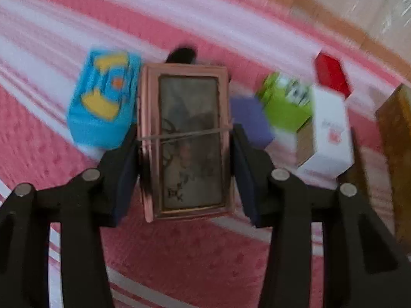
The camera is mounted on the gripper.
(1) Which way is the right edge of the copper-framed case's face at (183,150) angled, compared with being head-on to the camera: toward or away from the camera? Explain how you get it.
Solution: Normal (right, down, forward): (0.32, 0.06, -0.95)
Result: away
